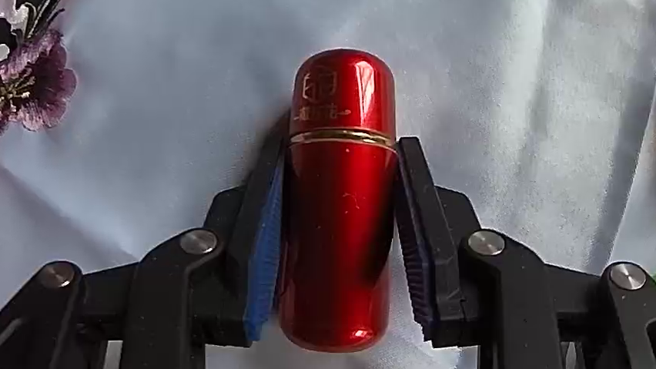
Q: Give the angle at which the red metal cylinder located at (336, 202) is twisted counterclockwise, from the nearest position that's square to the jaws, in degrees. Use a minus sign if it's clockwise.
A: -4
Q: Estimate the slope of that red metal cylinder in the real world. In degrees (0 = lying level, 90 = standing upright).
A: 7°
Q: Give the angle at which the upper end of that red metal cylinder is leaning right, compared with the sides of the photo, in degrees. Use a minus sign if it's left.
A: 3
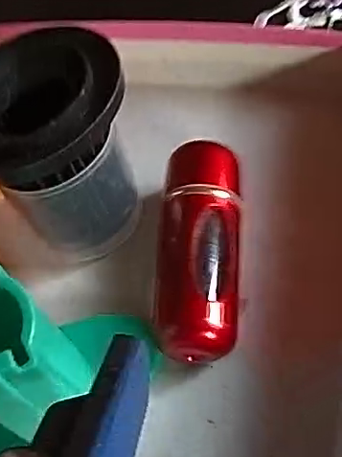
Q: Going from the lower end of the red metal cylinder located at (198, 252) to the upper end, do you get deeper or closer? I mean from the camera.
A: deeper
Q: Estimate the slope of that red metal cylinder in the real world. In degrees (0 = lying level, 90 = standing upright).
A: 6°
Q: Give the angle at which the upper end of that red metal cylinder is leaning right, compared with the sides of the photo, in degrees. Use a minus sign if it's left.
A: 2
